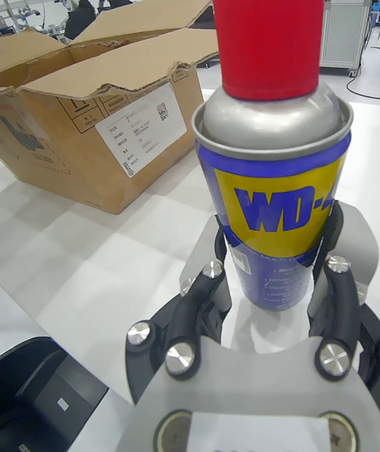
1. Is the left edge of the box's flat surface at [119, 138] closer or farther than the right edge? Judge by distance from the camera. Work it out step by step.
Normal (right, down, forward): x=0.75, y=0.33, z=-0.58
Result: Closer.
